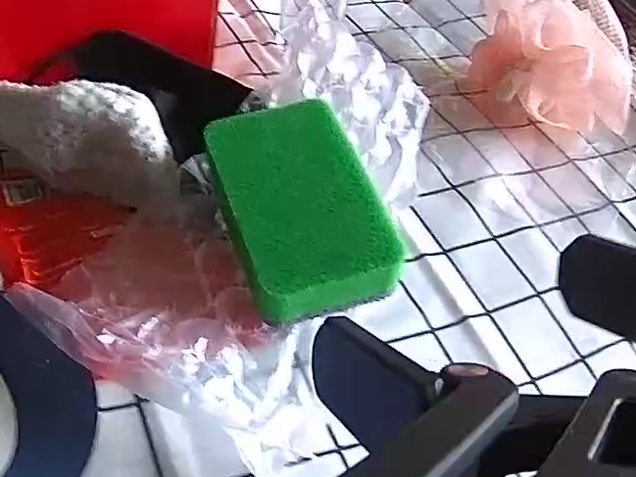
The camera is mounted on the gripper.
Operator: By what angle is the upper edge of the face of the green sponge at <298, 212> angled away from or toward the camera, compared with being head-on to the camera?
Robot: Away by 35°
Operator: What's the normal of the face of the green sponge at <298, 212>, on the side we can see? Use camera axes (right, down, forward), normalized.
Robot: [0.08, -0.55, -0.83]
